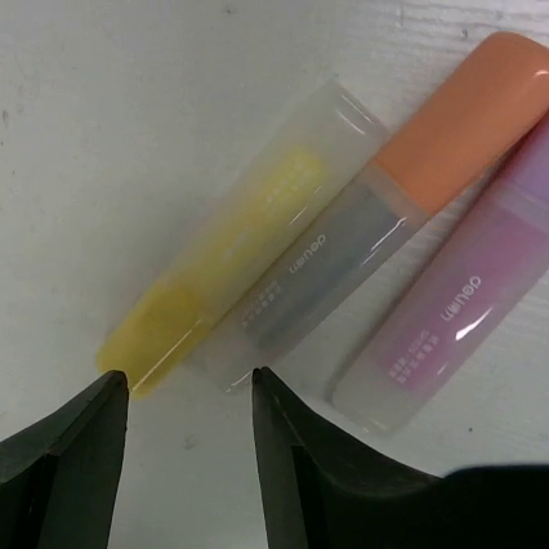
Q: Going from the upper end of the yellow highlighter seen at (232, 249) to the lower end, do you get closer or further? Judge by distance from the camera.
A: Further
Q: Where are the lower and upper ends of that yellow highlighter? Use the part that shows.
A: (113, 383) and (360, 104)
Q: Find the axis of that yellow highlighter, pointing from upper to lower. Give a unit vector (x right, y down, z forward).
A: [-0.67, 0.72, 0.17]
